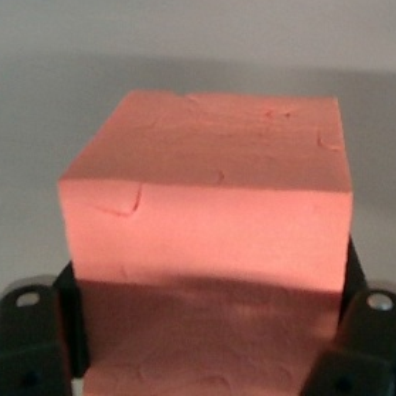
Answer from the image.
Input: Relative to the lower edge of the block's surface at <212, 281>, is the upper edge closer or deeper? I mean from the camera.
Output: closer
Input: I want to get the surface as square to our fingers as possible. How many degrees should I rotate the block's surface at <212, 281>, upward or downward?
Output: turn it up by 13 deg
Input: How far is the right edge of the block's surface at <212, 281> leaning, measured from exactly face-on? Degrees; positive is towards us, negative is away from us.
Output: 6
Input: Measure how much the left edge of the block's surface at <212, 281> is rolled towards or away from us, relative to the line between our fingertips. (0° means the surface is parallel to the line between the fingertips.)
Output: away by 1 deg
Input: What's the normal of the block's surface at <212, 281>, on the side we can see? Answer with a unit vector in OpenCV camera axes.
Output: [-0.11, 0.53, -0.84]
